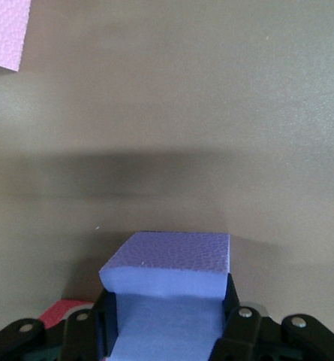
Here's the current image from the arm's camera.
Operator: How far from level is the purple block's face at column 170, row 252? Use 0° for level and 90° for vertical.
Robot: 89°
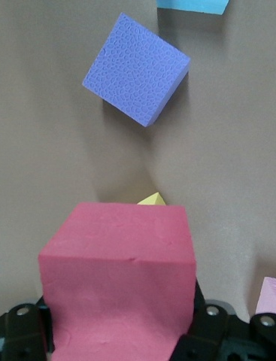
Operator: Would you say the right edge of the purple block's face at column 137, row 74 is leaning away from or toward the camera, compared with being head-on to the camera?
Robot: toward
